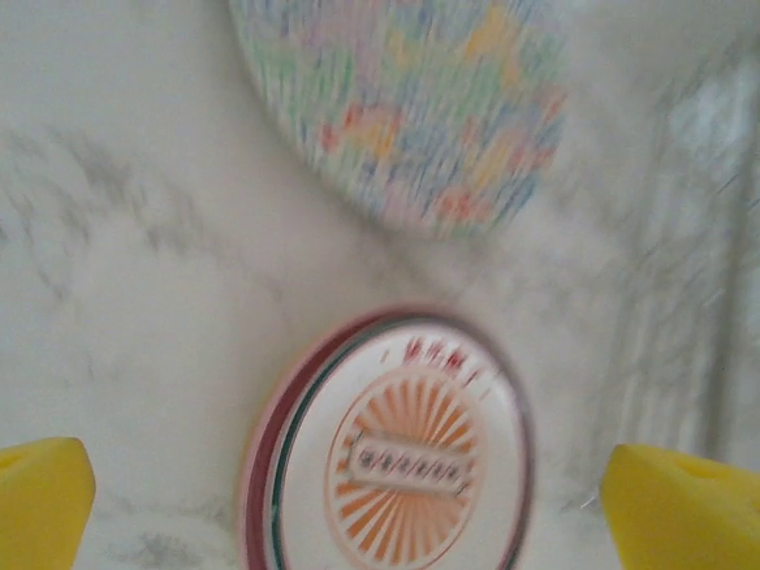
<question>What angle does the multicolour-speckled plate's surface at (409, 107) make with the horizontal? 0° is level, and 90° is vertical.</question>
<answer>1°</answer>
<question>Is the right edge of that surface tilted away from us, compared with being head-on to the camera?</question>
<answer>yes</answer>
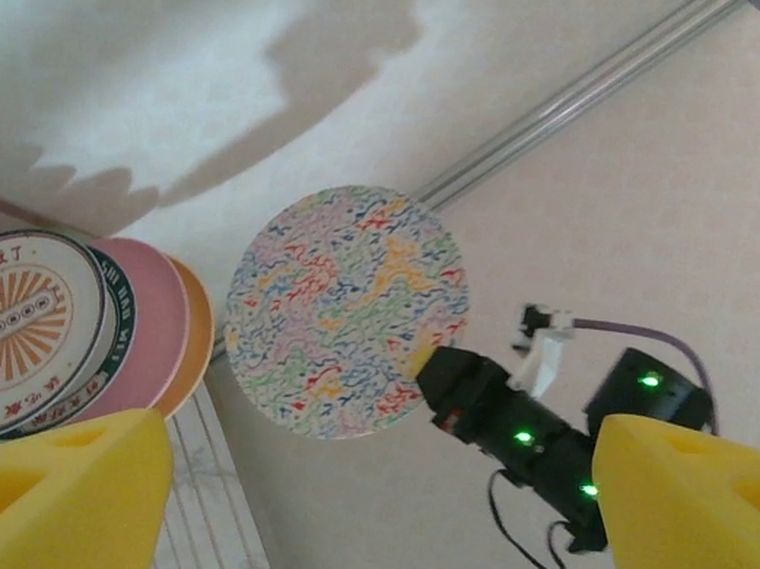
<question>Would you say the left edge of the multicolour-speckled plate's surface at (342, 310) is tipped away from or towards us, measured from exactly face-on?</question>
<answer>away from us</answer>
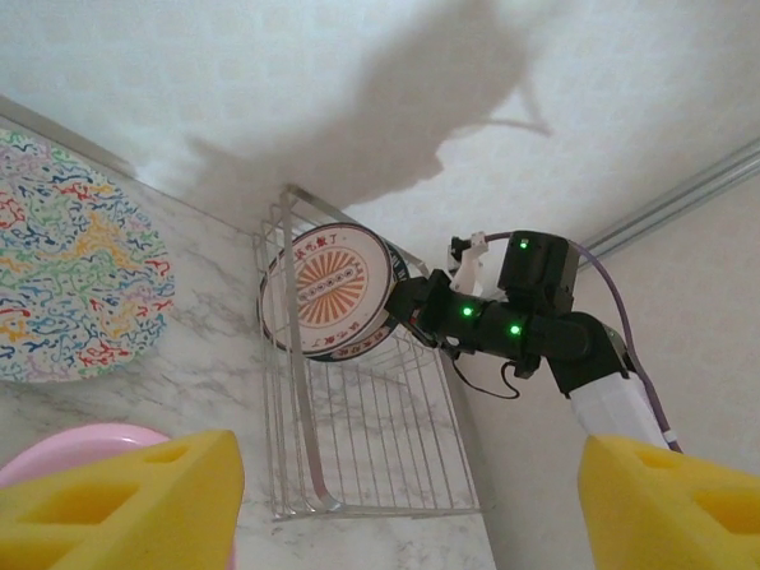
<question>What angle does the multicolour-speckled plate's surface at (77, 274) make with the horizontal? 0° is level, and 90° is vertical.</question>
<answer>0°</answer>
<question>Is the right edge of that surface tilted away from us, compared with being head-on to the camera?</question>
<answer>yes</answer>
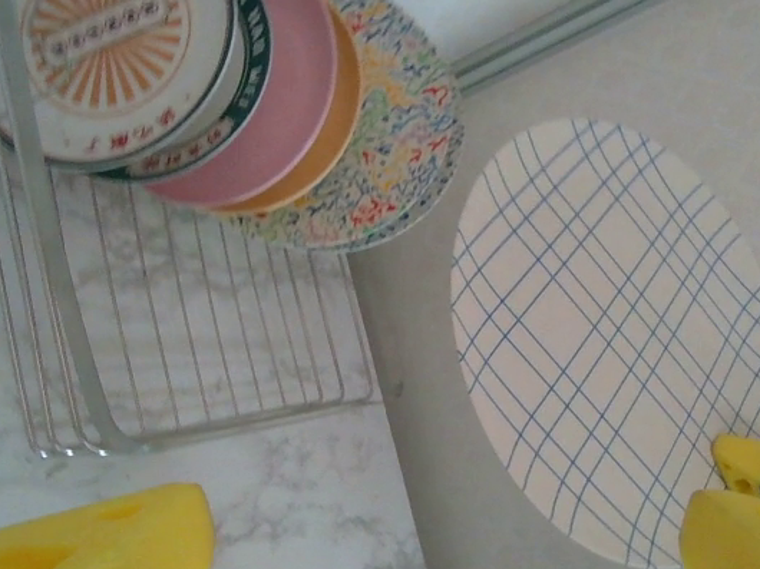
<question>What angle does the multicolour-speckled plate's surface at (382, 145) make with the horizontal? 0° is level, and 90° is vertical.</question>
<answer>63°</answer>
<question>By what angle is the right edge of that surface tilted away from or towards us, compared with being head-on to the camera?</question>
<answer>3° towards us</answer>
